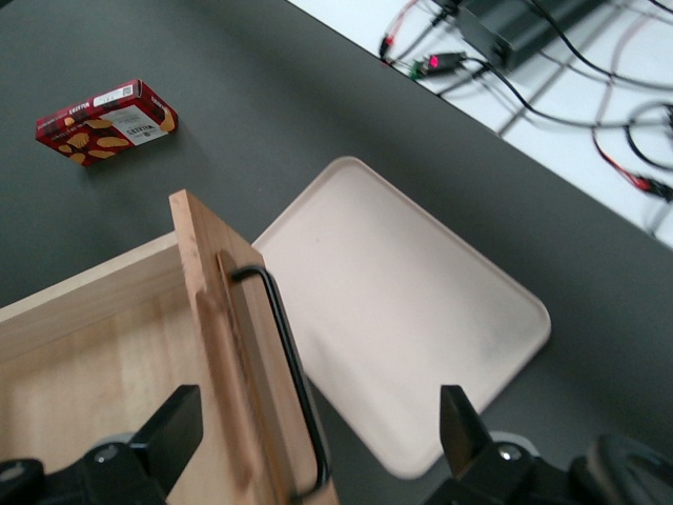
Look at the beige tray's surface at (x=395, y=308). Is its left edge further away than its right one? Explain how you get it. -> Normal (right, down, forward): (-0.28, -0.28, -0.92)
Result: yes
